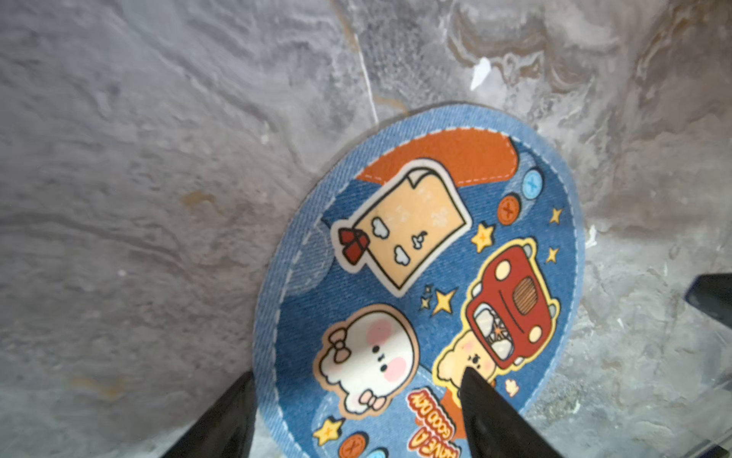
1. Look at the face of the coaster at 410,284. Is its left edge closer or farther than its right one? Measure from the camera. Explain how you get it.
Normal (right, down, forward): [0.36, 0.19, -0.91]
Result: closer
